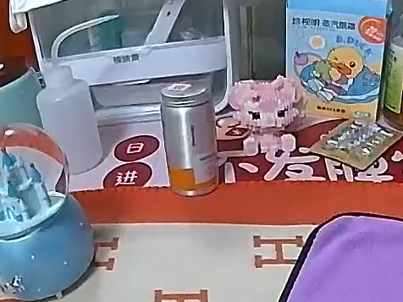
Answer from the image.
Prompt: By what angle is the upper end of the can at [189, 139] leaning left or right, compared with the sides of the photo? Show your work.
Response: Ends: upper [184, 82]; lower [196, 196]
Result: 6° left.

